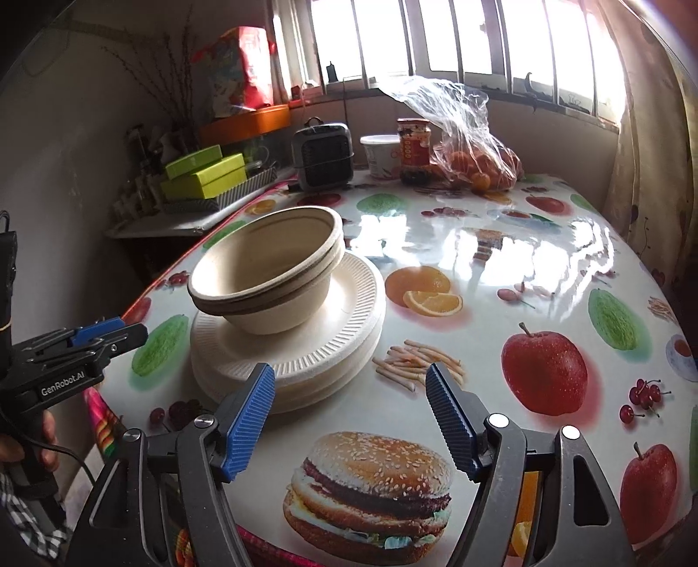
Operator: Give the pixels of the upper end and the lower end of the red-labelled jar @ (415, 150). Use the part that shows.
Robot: (413, 118) and (416, 183)
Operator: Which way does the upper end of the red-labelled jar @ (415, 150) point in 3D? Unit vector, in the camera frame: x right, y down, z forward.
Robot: (-0.12, -0.79, -0.60)
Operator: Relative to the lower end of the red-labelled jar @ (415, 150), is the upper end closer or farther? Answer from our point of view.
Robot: Closer
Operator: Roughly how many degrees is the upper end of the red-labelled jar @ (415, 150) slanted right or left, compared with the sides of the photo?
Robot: 3° left
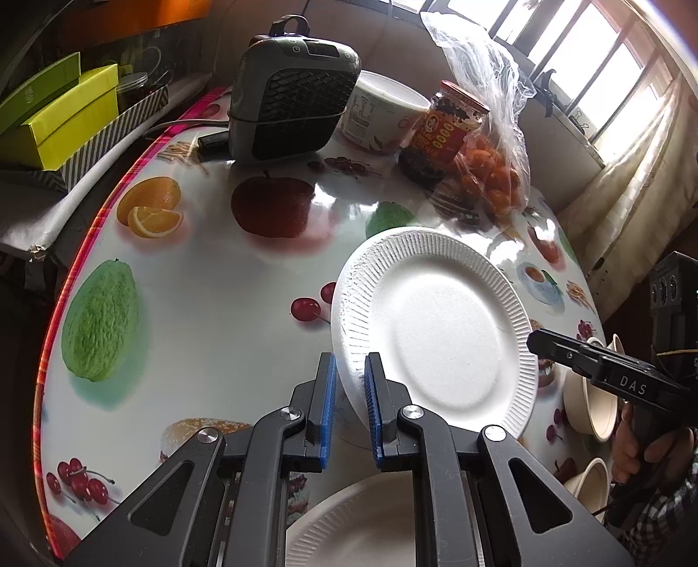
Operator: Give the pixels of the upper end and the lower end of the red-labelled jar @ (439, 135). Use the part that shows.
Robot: (466, 90) and (411, 180)
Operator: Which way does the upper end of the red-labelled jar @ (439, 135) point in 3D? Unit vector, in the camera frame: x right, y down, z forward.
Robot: (0.31, -0.52, -0.80)
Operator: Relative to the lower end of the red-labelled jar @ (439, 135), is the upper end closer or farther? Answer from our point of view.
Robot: Closer
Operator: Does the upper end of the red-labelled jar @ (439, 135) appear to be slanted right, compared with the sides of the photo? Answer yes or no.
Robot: Yes
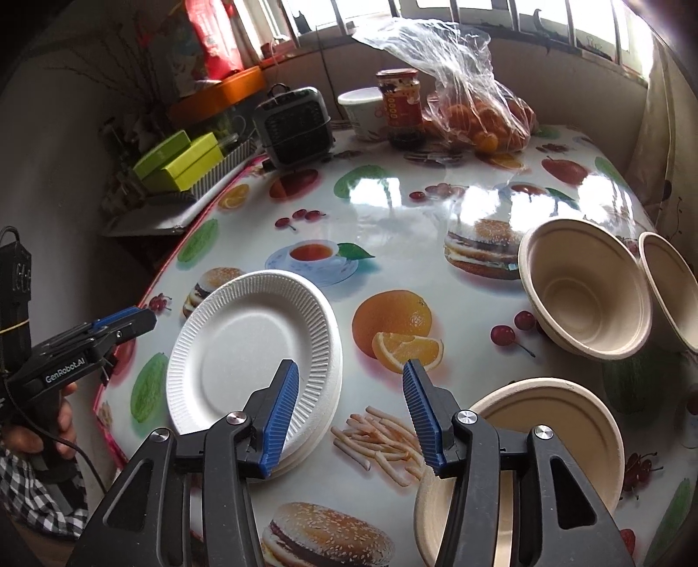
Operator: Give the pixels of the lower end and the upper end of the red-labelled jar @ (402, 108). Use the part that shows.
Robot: (409, 149) and (395, 68)
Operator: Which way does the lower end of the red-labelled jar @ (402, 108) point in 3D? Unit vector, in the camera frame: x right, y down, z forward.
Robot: (0.23, 0.63, 0.74)
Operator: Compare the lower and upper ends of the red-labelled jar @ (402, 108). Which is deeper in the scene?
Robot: Lower
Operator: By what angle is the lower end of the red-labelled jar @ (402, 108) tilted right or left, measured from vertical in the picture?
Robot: 10° right
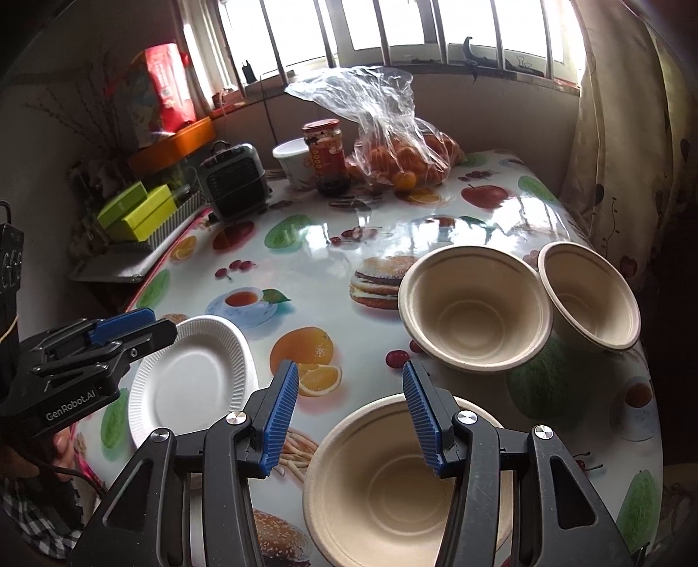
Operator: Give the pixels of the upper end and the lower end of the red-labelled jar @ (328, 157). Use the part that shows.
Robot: (319, 120) and (336, 195)
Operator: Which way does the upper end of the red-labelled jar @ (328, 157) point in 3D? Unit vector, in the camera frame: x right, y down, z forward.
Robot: (-0.16, -0.71, -0.69)
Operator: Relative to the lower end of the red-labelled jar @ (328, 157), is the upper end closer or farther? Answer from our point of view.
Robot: Closer
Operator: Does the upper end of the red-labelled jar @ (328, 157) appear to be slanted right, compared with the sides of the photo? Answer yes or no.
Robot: No
